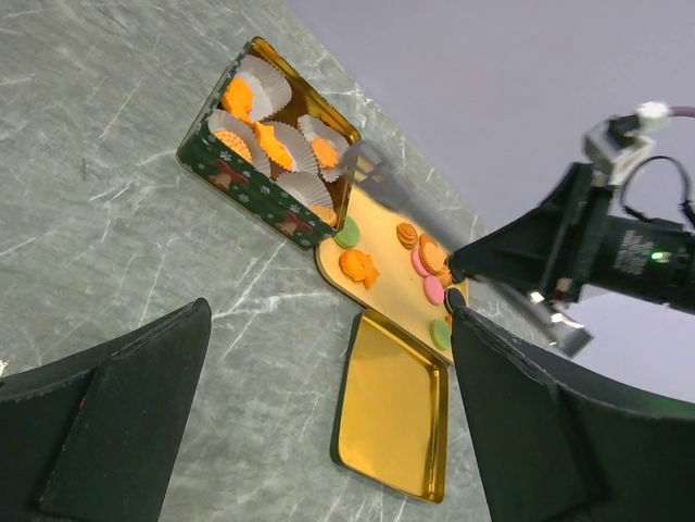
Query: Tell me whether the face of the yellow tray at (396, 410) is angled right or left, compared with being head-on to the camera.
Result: right
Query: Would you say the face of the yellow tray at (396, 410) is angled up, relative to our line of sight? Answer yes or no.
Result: yes
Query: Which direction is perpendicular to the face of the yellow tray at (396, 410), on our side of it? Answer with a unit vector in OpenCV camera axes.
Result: (0.71, -0.33, -0.63)
